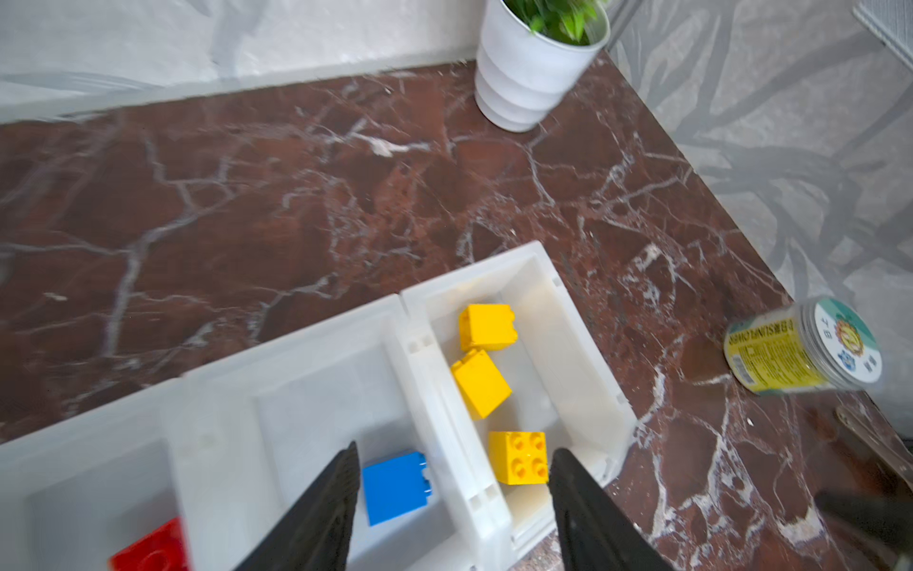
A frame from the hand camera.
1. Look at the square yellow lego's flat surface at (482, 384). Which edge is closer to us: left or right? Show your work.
Normal (right, down, forward): [0.24, -0.37, -0.90]
Result: the left edge
